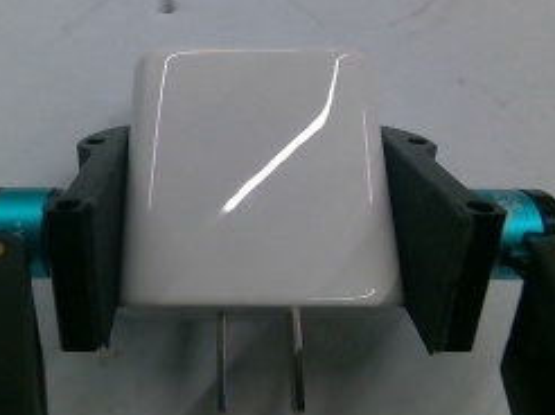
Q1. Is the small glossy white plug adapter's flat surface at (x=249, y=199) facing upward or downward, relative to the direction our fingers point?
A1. up

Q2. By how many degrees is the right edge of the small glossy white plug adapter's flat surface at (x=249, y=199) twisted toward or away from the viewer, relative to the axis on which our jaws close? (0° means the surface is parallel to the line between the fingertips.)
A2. 1° toward

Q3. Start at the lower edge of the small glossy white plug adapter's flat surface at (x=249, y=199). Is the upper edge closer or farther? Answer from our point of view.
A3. farther

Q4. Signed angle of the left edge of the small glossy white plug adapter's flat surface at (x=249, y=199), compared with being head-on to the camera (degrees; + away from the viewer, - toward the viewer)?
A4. -3

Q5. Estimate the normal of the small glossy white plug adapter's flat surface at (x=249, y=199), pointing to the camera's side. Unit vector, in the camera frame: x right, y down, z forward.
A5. [0.11, -0.25, -0.96]

